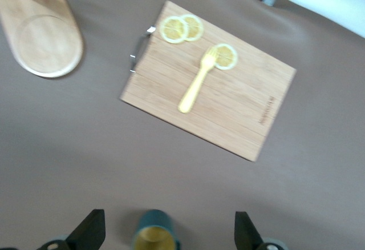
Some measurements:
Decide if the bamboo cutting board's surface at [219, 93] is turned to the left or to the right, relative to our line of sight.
right
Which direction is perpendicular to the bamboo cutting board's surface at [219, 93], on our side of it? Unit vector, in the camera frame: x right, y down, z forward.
x=0.11, y=-0.03, z=-0.99
